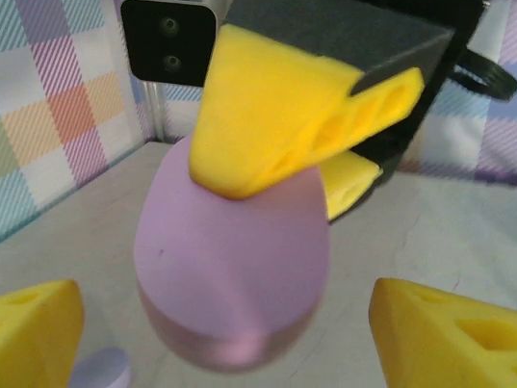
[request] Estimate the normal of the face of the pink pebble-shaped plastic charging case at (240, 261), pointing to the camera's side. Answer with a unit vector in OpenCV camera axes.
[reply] [0.07, -0.53, -0.84]
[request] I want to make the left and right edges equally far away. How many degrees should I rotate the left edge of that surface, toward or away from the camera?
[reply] turn it away from the camera by 2°
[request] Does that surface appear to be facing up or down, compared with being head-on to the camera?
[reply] up
